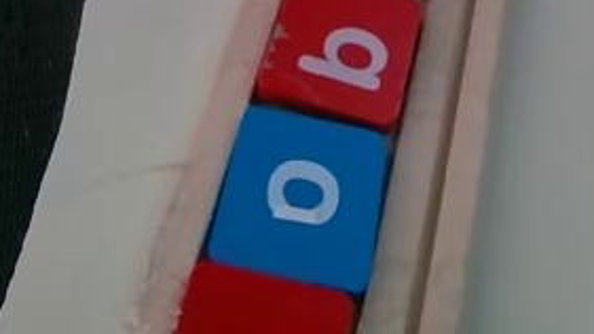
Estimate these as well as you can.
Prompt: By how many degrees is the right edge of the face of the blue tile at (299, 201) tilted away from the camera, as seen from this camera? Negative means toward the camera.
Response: 3

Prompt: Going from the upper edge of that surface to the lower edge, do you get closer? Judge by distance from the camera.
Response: Yes.

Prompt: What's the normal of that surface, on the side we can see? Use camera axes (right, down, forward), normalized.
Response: (0.05, -0.31, -0.95)

